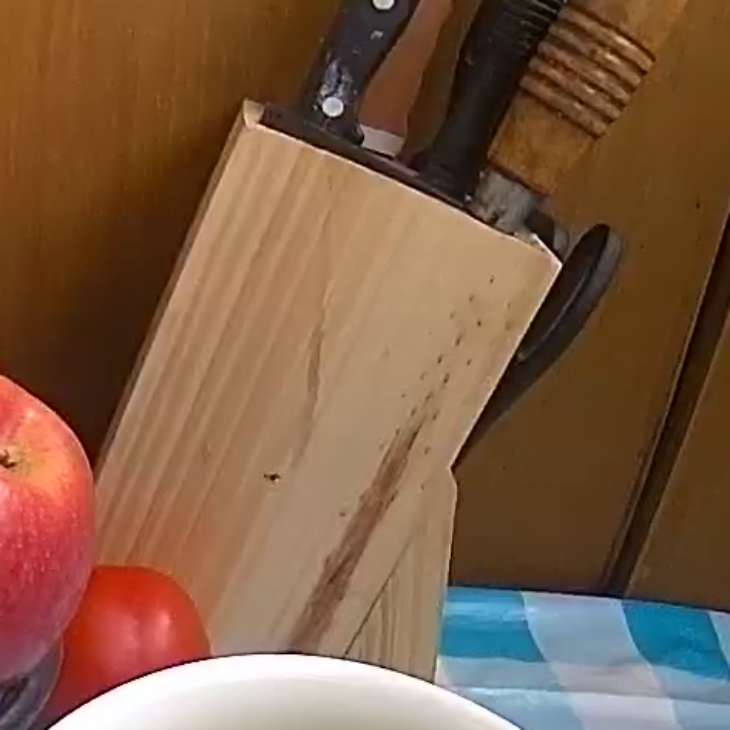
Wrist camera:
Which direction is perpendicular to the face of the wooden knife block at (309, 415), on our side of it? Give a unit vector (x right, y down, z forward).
[0.07, 0.33, -0.94]
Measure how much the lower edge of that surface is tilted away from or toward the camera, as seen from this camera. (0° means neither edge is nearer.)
Away from the camera by 22 deg.
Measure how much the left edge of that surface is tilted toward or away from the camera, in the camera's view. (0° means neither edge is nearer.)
Toward the camera by 2 deg.
